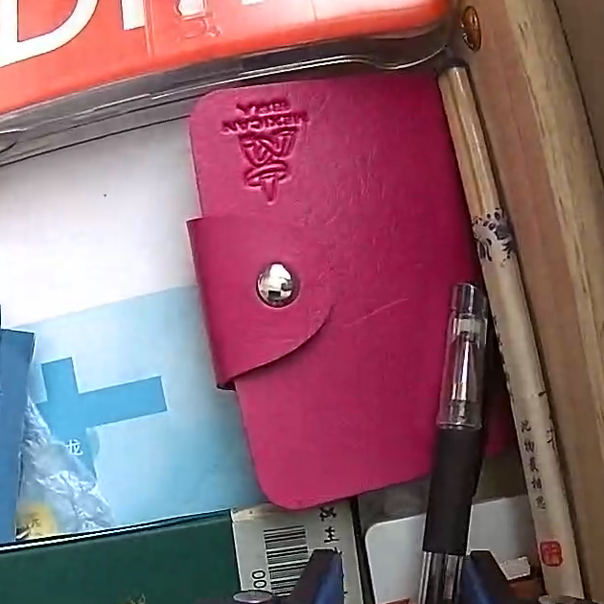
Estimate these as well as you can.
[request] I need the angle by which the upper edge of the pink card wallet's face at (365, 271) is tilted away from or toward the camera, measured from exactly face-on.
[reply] 12 degrees away
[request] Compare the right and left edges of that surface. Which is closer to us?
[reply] Left
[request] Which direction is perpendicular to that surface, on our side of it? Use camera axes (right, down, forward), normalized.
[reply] [0.16, -0.16, -0.97]
